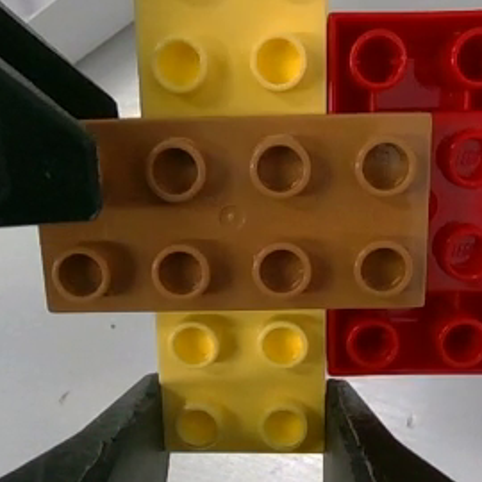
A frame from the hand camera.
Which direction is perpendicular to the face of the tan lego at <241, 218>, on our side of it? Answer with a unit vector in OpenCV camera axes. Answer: [-0.11, 0.16, -0.98]
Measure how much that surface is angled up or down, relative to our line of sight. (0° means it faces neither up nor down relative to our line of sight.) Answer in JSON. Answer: {"direction": "down", "degrees": 7}
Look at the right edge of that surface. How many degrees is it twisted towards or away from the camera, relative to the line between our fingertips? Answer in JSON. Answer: {"direction": "towards", "degrees": 3}
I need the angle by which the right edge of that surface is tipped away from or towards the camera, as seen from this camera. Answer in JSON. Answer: {"direction": "towards", "degrees": 6}
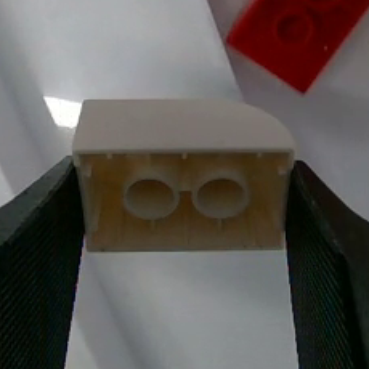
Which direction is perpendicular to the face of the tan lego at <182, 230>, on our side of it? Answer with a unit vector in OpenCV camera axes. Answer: [-0.03, 0.50, -0.86]
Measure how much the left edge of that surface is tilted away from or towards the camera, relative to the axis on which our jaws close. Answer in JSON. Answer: {"direction": "towards", "degrees": 1}
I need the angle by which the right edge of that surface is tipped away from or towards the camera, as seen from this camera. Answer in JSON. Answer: {"direction": "towards", "degrees": 2}
